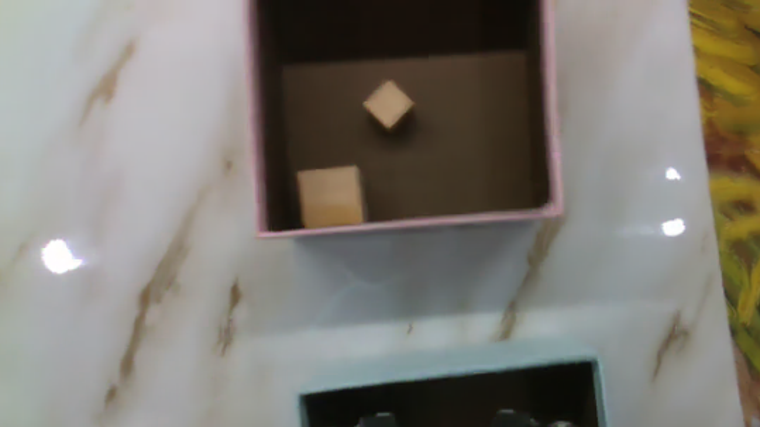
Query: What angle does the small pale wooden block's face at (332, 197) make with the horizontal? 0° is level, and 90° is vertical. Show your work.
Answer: Normal (right, down, forward): (-0.09, 0.01, -1.00)
Up: (-0.09, -0.04, -1.00)
Result: 3 deg
